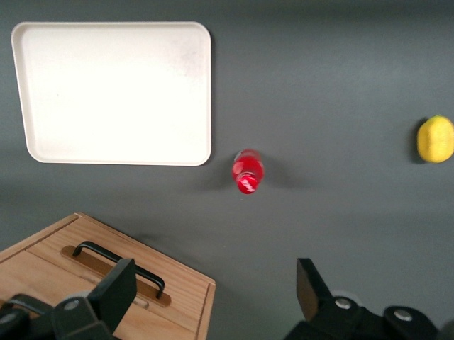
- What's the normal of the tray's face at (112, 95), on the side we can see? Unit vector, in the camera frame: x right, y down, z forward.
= [-0.04, 0.20, -0.98]
